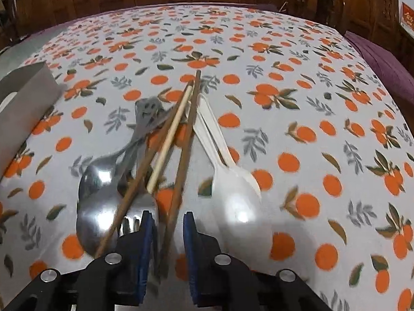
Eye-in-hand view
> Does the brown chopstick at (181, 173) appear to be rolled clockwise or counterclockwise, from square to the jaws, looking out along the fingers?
Clockwise
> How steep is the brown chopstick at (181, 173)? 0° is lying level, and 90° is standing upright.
4 degrees
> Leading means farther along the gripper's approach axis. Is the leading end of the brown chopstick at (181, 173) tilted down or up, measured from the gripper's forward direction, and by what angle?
46 degrees up
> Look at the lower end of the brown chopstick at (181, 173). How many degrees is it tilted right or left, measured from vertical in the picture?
11 degrees left
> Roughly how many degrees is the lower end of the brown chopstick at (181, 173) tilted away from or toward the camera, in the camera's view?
36 degrees toward
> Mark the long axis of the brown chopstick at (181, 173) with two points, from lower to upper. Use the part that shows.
(160, 276) and (199, 70)
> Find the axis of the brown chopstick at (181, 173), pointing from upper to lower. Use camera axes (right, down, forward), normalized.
[-0.10, 0.83, -0.55]
